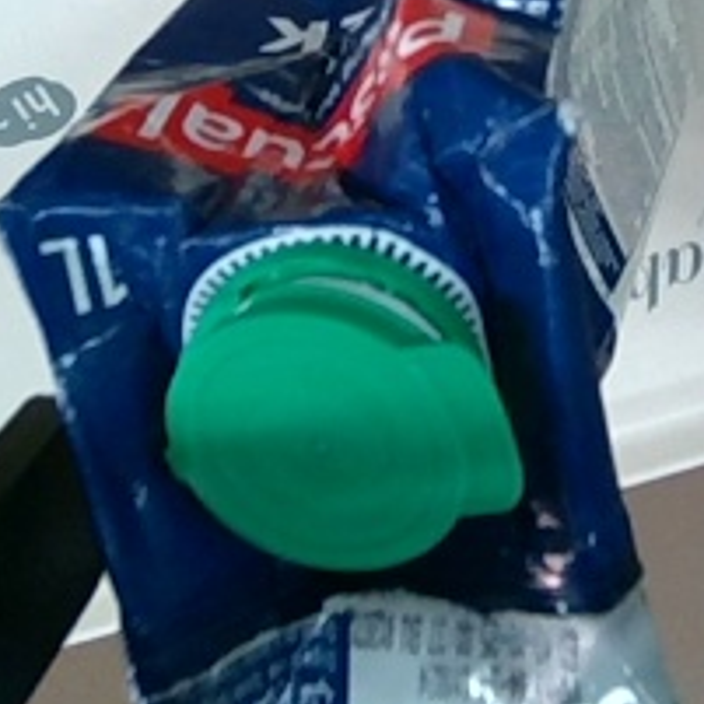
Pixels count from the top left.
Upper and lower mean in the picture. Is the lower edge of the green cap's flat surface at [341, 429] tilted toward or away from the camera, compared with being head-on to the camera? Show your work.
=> Normal (right, down, forward): (-0.28, 0.53, -0.80)
Result: Away from the camera.
